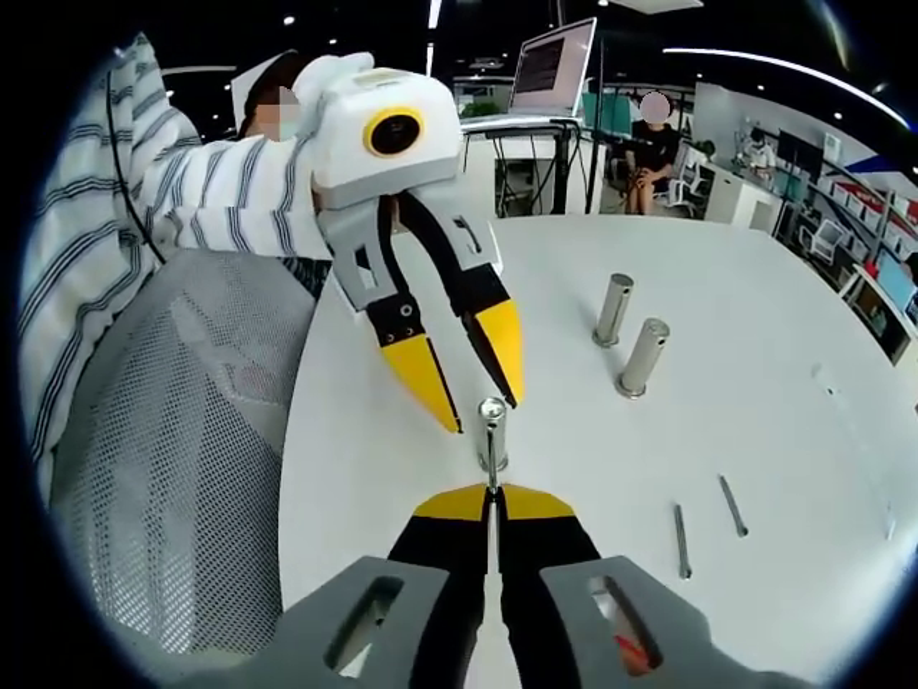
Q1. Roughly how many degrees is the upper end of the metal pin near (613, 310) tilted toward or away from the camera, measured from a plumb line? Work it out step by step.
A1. Ends: upper (623, 274); lower (602, 346)
Axis, lower to upper (right, down, forward): [-0.08, -0.72, -0.69]
Up: [-0.09, -0.72, -0.69]
Result: 0 deg.

